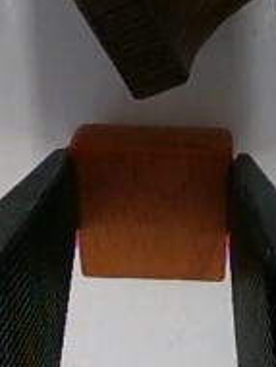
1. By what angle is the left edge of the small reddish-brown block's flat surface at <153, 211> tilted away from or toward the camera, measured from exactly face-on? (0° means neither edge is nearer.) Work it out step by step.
Normal (right, down, forward): (-0.07, 0.49, -0.87)
Result: away by 3 degrees
